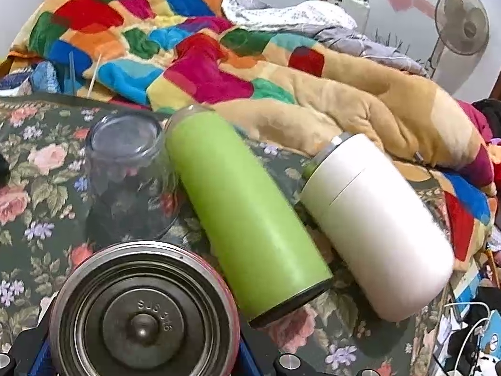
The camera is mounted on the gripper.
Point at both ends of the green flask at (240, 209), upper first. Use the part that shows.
(179, 110) and (292, 312)
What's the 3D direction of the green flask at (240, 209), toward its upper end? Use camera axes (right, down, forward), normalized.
[-0.47, -0.74, 0.48]
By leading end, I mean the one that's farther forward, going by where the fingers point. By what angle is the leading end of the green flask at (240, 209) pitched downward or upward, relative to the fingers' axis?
43° upward
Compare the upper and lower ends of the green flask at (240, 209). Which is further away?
the upper end
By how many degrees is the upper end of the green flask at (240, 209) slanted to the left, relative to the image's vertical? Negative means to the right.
29
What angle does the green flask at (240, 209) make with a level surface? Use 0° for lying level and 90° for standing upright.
1°
